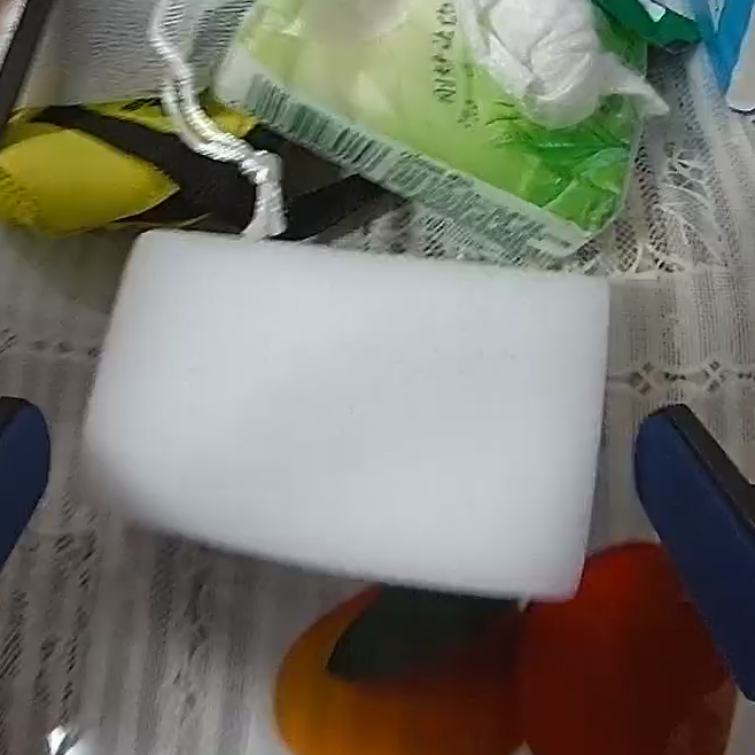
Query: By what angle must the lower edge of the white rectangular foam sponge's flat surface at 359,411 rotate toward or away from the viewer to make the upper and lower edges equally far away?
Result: turn it 5 degrees away from the viewer
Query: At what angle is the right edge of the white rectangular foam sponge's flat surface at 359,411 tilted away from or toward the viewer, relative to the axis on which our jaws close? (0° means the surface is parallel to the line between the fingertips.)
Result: 9 degrees toward the viewer
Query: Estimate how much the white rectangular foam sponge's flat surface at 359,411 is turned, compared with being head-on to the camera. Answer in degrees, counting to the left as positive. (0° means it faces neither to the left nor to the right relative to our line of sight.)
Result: 7
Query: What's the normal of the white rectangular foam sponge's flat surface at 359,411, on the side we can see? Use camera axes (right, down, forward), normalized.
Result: [-0.10, -0.13, -0.99]
